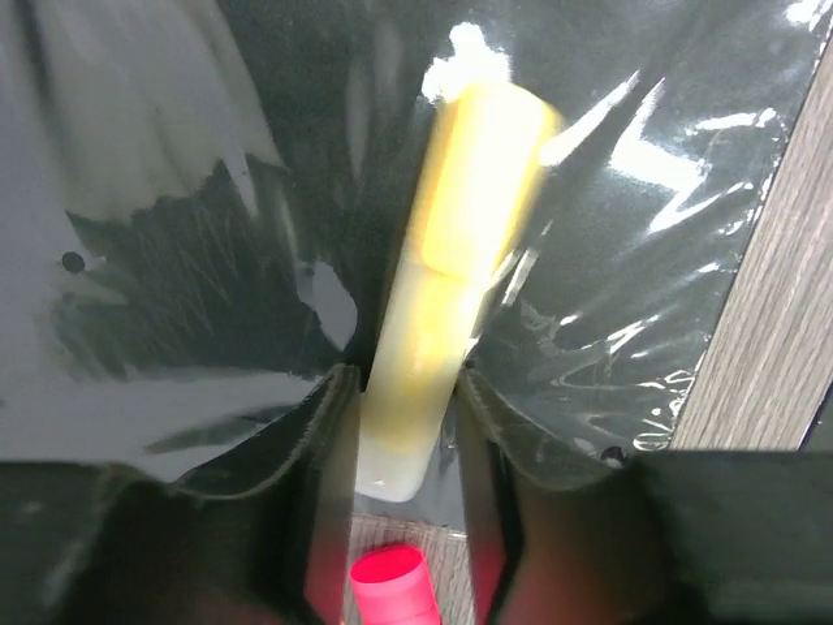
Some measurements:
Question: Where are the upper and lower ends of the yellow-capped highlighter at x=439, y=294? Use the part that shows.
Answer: x=510, y=83 and x=370, y=496

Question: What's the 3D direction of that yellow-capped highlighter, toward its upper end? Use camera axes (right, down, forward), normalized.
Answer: x=0.30, y=-0.91, z=-0.28

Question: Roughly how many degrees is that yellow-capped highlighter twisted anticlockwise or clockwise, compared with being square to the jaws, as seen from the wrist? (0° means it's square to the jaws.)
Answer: clockwise by 20°

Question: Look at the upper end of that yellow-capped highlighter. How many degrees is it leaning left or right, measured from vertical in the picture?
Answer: right by 19°

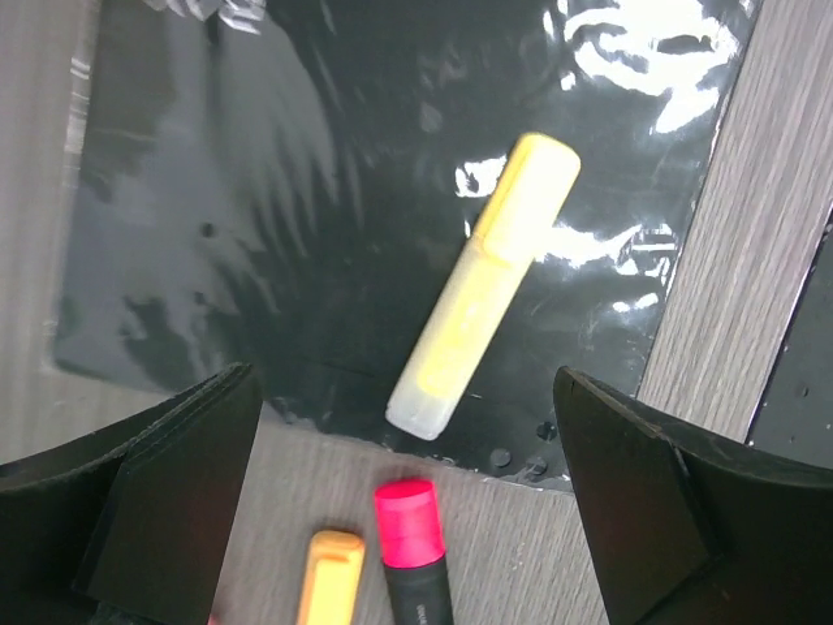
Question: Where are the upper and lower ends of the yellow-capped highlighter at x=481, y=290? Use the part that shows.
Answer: x=557, y=141 and x=408, y=432

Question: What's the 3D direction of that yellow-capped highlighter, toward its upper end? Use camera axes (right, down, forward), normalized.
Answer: x=0.43, y=-0.88, z=-0.18

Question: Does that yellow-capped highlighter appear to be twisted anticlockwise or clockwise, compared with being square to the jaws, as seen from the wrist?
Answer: clockwise

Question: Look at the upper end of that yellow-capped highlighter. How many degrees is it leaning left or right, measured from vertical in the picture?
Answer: right by 27°

